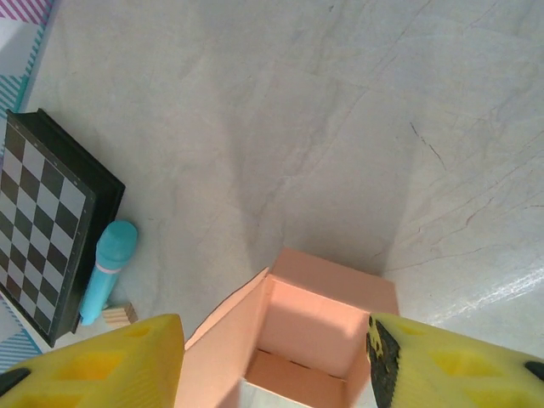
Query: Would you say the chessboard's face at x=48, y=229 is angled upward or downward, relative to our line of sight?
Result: downward
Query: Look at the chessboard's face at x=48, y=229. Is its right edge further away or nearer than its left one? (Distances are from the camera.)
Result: nearer
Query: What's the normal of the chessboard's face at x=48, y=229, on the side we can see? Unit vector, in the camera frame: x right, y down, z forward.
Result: x=-0.44, y=0.28, z=-0.85
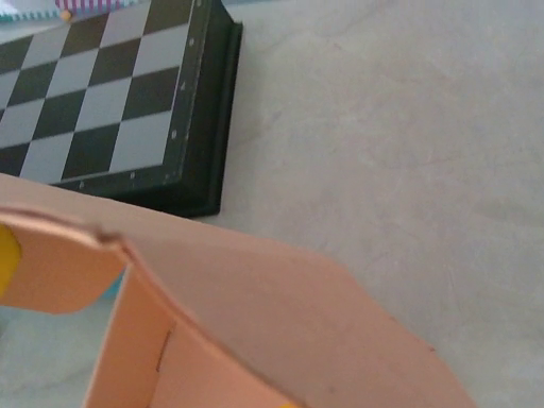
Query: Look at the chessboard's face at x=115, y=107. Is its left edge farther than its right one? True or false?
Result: true
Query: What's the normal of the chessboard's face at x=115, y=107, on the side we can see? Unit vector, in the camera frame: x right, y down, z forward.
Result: x=-0.40, y=-0.46, z=-0.79
